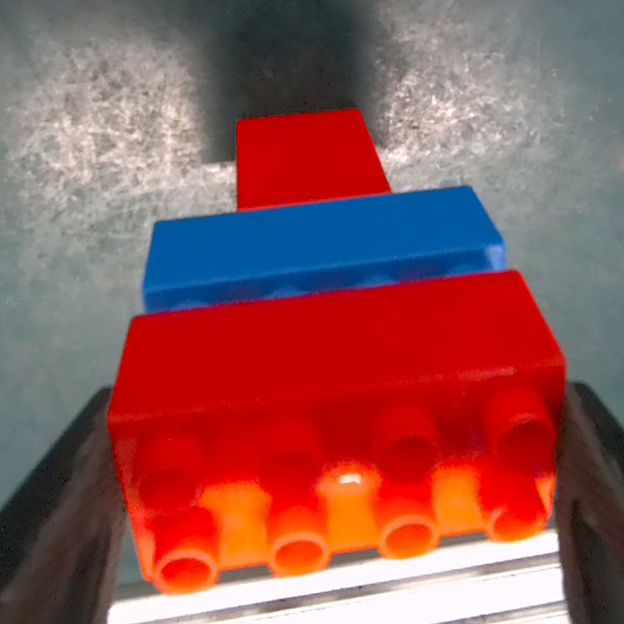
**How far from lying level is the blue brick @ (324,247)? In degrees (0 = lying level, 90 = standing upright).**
2°

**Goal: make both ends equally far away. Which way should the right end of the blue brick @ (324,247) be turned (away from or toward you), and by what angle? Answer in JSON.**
{"turn": "toward", "degrees": 7}

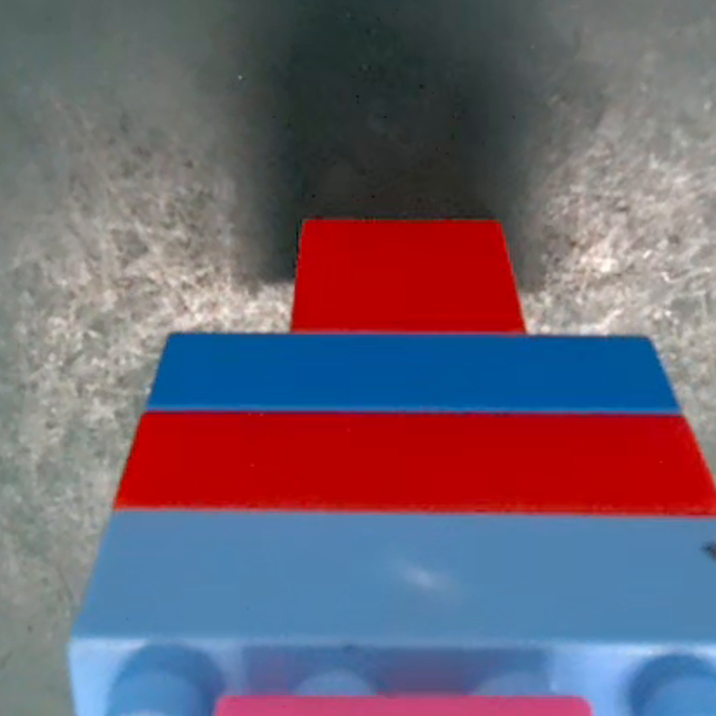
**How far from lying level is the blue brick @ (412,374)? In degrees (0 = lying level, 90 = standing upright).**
4°

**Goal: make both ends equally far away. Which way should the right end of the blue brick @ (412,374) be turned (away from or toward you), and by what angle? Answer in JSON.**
{"turn": "toward", "degrees": 6}

